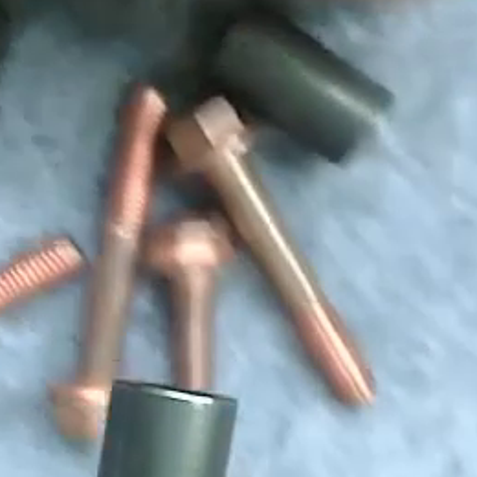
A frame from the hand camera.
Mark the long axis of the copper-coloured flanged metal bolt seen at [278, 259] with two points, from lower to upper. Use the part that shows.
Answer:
[365, 404] and [190, 110]
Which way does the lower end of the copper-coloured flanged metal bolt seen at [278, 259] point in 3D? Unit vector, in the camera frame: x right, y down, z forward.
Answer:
(0.50, 0.81, 0.30)
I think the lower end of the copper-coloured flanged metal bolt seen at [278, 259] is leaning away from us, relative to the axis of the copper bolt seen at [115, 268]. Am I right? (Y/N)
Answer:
Y
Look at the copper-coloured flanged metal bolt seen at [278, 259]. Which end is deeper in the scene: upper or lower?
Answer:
Lower
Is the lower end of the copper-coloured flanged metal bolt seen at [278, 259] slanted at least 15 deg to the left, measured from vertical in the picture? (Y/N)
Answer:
N
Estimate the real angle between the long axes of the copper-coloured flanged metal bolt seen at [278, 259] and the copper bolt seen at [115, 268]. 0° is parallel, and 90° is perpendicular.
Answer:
46 deg
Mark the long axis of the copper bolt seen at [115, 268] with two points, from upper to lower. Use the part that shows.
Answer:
[151, 87] and [81, 440]
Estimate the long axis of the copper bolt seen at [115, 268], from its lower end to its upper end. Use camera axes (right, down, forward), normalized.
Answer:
(0.23, -0.97, -0.08)
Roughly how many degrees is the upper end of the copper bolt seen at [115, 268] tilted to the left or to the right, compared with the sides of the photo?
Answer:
Right by 11 deg
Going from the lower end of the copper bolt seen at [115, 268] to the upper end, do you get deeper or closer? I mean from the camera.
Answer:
Closer
